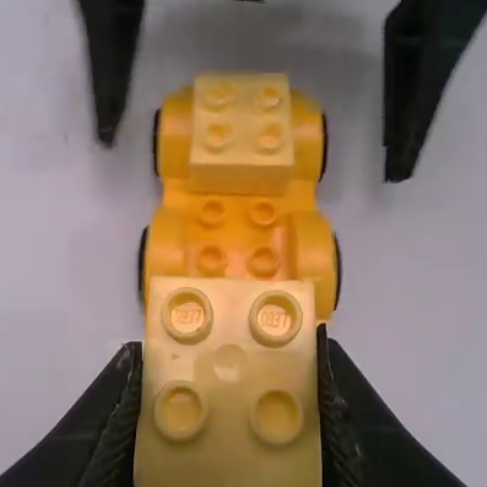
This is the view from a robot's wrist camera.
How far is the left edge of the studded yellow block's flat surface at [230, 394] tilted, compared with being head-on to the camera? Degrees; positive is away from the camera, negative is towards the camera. 2
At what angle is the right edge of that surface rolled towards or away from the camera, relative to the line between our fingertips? towards by 3 degrees
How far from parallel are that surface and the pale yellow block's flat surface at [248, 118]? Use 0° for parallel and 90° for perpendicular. 5 degrees
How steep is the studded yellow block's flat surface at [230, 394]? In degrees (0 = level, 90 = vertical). 7 degrees
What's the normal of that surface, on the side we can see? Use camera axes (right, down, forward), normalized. (0.00, -0.29, -0.96)
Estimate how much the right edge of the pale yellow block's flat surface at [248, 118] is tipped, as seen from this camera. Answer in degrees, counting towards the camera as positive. -2
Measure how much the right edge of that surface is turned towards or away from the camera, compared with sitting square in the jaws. towards by 1 degree
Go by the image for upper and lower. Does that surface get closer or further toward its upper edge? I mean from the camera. further
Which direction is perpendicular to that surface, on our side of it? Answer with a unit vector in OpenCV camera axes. (0.02, -0.38, -0.93)
